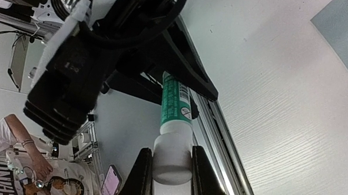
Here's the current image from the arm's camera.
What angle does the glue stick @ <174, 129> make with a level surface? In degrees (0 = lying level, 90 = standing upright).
34 degrees.
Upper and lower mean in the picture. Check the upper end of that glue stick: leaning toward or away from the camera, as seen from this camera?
Away from the camera.
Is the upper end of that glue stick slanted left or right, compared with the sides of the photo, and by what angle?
Right by 3 degrees.
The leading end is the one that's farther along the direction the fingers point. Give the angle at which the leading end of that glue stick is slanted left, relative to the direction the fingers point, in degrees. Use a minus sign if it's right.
-3
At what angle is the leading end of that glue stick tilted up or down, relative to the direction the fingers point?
Down by 4 degrees.
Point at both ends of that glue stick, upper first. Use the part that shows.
<177, 72> and <171, 185>
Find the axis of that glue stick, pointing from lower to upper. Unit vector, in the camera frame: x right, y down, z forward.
(0.04, -0.57, 0.82)
